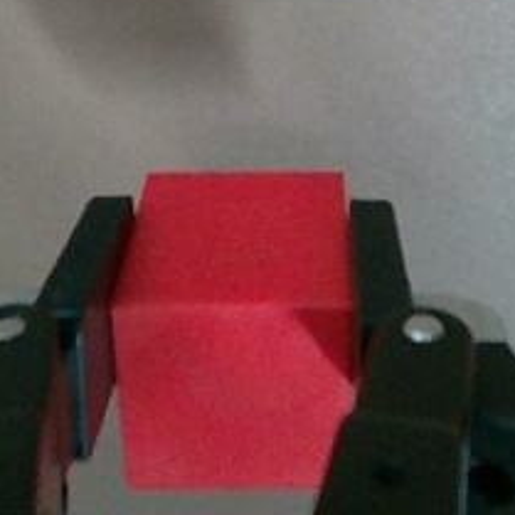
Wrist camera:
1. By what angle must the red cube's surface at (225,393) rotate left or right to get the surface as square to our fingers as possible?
0°
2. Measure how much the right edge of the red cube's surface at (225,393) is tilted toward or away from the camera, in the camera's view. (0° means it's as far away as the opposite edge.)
5° toward
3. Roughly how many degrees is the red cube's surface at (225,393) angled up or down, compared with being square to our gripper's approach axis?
13° down
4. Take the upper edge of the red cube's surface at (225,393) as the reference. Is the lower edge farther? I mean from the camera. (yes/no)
Yes
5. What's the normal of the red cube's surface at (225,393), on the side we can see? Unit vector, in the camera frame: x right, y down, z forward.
[-0.03, 0.60, -0.80]
